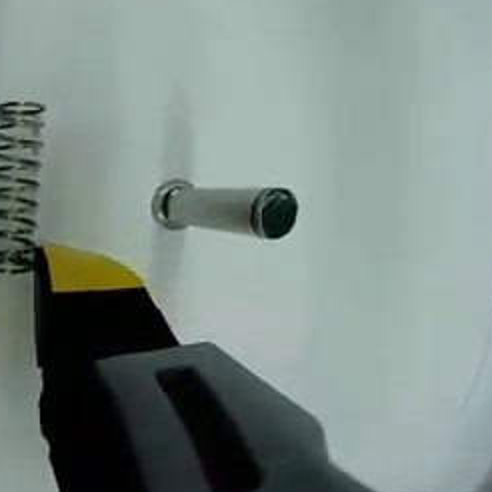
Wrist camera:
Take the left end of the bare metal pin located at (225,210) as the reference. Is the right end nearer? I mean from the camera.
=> Yep.
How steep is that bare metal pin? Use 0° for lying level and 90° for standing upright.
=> 89 deg.
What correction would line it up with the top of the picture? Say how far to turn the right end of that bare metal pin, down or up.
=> Turn it 5 deg up.
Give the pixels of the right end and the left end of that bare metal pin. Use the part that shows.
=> (297,215) and (152,202)
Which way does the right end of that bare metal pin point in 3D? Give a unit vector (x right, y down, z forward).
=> x=0.56, y=0.14, z=-0.82
